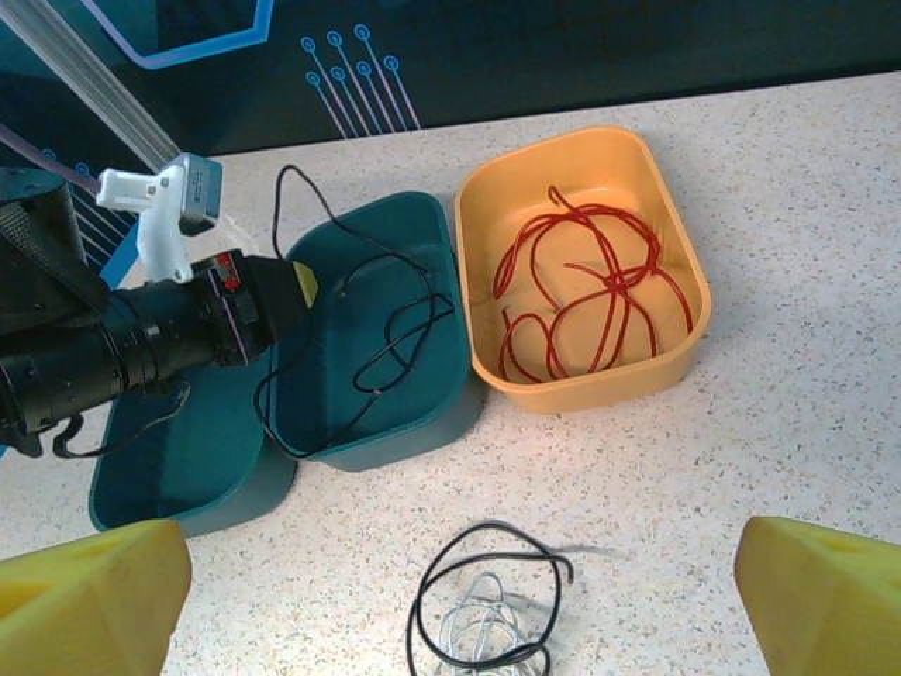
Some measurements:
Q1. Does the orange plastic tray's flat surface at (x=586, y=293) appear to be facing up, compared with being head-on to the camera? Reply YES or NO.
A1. YES

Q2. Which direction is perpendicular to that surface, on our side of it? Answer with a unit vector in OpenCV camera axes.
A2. (-0.33, -0.54, -0.77)

